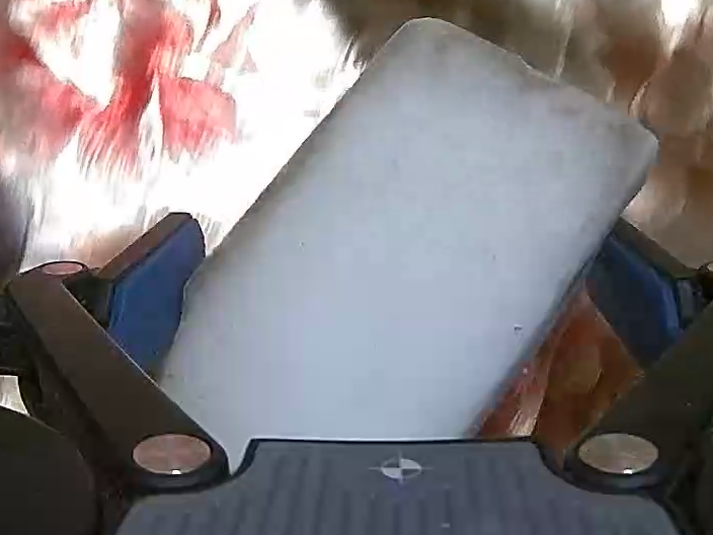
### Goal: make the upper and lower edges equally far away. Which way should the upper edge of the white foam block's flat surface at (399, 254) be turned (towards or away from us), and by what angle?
Turn it towards us by 14°.

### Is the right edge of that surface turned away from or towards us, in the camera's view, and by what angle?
Towards us by 1°.

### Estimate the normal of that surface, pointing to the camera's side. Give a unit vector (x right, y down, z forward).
x=-0.08, y=-0.22, z=-0.97

